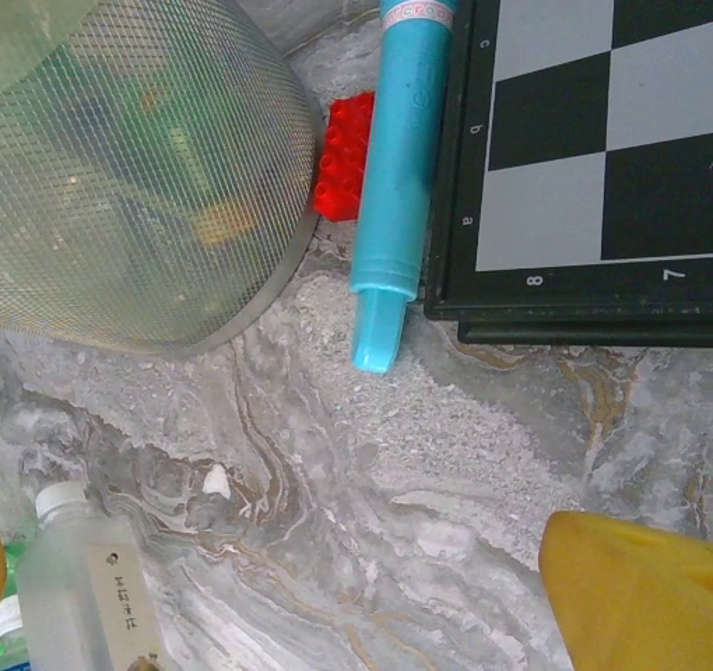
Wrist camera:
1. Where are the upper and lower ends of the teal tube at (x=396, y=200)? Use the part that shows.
(x=419, y=0) and (x=375, y=372)
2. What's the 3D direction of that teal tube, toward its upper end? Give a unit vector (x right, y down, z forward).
(0.12, -0.99, 0.11)
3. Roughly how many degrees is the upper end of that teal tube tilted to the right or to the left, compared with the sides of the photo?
7° right
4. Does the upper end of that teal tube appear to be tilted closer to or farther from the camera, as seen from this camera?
Farther
